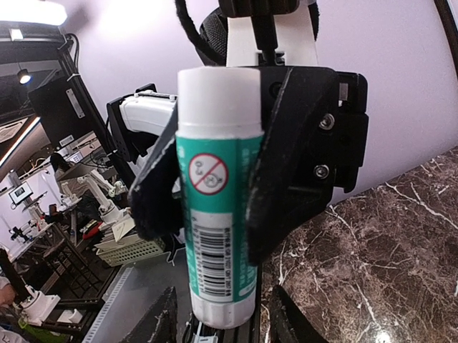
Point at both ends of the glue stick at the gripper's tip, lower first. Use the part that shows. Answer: x=221, y=329 and x=213, y=67
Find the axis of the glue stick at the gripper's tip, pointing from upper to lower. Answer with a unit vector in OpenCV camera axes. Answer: (0.02, 0.96, 0.27)
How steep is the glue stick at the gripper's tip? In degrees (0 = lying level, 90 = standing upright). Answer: 65 degrees
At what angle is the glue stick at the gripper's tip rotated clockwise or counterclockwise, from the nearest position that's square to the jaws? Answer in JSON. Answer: {"direction": "counterclockwise", "degrees": 1}
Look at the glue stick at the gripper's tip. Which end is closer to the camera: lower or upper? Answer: upper
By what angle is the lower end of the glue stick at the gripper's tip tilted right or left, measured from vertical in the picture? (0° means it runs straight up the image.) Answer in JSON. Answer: {"direction": "right", "degrees": 2}
